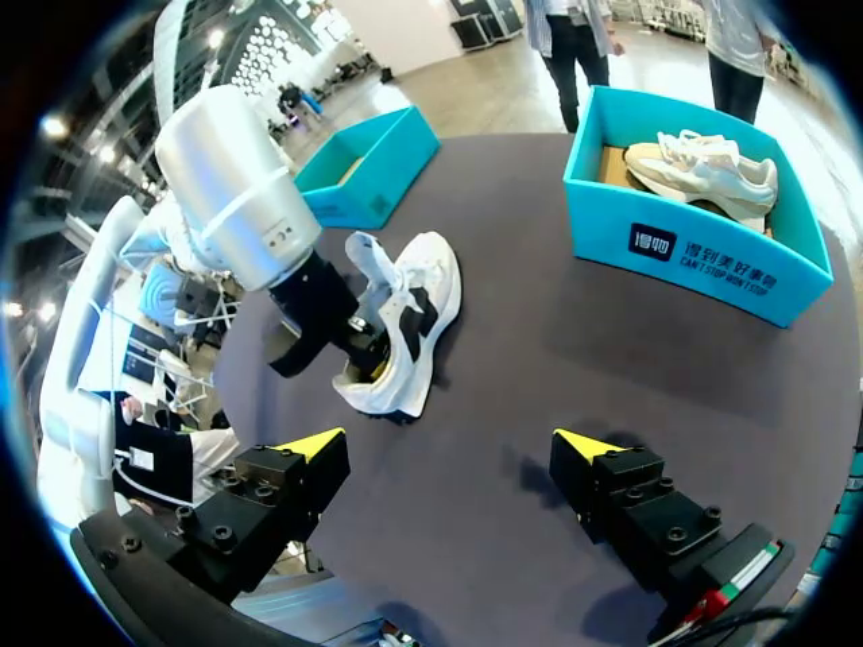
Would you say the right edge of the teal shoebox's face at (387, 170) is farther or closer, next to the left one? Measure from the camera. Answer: farther
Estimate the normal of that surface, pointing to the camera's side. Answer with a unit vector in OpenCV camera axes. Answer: (0.76, 0.28, -0.59)
